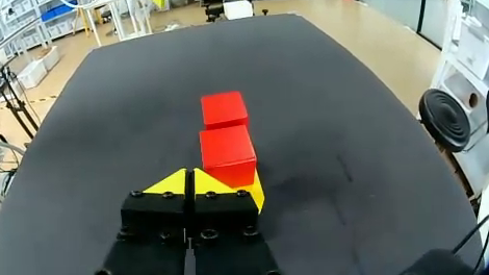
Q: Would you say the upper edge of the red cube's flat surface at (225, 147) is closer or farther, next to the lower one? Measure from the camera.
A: farther
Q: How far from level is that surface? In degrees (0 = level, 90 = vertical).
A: 1 deg
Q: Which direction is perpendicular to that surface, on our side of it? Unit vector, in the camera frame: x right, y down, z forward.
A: (-0.01, -0.65, -0.76)
